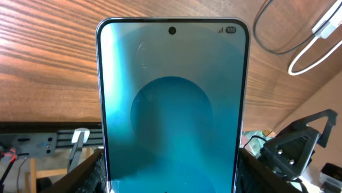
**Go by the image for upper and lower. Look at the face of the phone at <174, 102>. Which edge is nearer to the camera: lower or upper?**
Upper

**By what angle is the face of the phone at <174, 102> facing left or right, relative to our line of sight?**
0 degrees

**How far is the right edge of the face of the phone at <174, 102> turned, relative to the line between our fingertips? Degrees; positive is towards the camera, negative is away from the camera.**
1

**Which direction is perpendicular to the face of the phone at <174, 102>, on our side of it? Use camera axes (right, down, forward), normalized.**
(-0.02, 0.22, -0.98)

